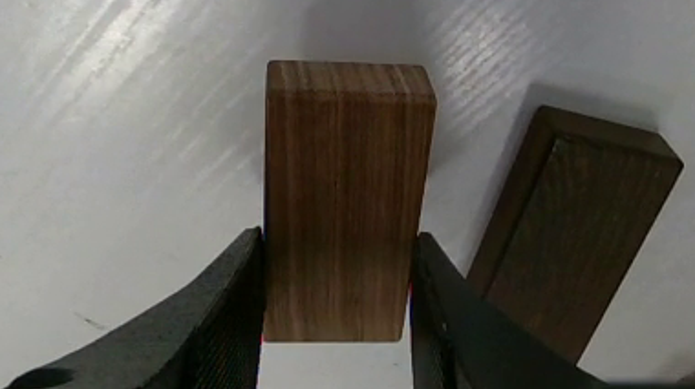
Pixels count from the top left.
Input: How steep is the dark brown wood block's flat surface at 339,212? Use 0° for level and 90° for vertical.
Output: 5 deg.
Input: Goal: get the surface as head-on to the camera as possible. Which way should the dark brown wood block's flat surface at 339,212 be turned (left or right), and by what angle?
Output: Turn it 4 deg left.
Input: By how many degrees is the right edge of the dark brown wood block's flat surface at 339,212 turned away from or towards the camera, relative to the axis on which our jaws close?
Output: 6 deg away.
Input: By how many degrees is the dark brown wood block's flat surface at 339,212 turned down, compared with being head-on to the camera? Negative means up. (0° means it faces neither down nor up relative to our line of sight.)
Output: 32
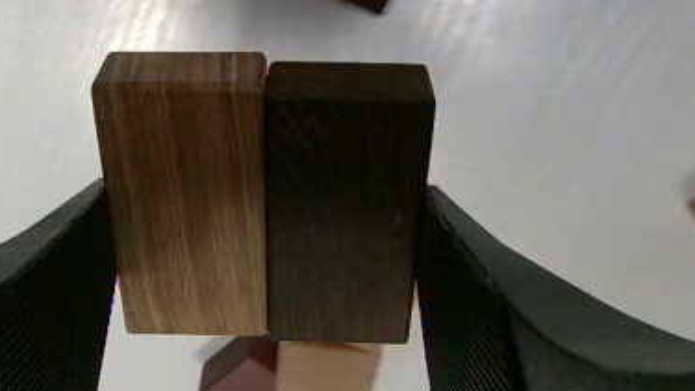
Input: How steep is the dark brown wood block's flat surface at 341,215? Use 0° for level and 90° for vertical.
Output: 1 deg.
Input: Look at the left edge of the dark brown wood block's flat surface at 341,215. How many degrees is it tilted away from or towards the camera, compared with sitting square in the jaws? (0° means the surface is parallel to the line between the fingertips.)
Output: 0 deg.
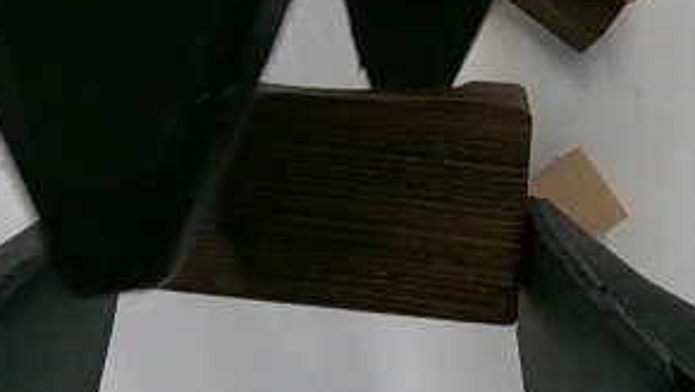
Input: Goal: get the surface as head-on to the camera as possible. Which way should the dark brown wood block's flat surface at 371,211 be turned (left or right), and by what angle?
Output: Turn it 6 deg right.
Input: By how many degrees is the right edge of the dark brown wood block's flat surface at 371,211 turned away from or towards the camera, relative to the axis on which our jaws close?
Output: 7 deg towards.
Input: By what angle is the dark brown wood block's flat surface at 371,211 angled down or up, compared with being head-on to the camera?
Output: 8 deg down.
